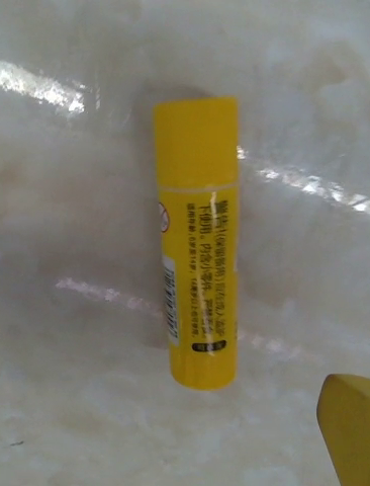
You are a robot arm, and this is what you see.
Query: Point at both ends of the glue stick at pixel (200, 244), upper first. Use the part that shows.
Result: (193, 99) and (207, 390)
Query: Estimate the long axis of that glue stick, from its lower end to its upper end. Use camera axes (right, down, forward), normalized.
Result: (-0.06, -0.95, -0.31)
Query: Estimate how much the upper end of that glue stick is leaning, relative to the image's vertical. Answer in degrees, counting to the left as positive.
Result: 3
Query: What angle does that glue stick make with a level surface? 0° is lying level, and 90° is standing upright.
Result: 1 degree
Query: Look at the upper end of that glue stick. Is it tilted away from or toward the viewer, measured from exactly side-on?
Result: toward the viewer
